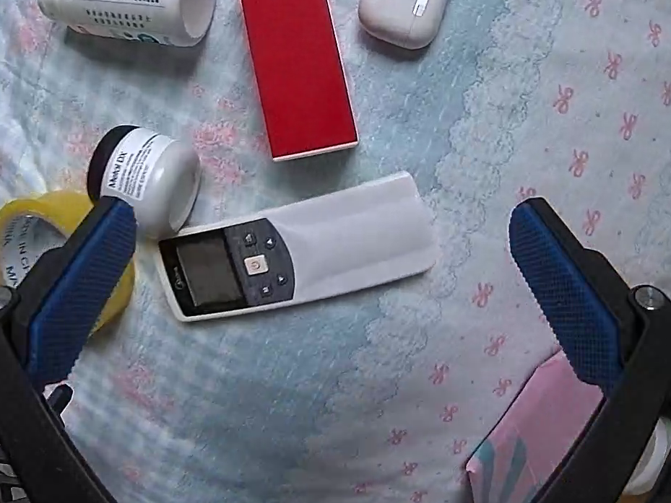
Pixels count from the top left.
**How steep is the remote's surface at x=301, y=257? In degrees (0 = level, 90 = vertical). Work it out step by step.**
Normal (right, down, forward): x=-0.06, y=0.29, z=-0.95
Up: x=-0.06, y=0.33, z=-0.94
Result: 2°.

